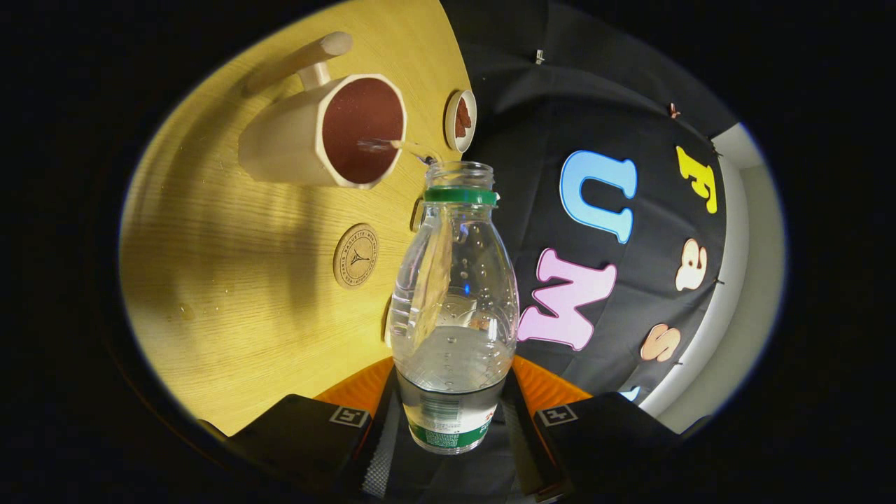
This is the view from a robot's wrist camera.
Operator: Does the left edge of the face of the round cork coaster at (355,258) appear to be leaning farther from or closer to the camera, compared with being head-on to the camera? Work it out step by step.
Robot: Normal (right, down, forward): (0.96, 0.13, -0.25)
Result: Closer
